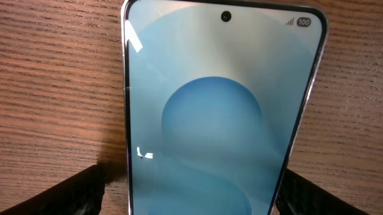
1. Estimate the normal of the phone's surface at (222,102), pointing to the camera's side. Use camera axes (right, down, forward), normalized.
x=0.02, y=0.31, z=-0.95
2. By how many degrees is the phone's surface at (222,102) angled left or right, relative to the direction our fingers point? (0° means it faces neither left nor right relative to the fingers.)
Right by 2°.
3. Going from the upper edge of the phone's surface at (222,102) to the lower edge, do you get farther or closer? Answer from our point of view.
Farther.
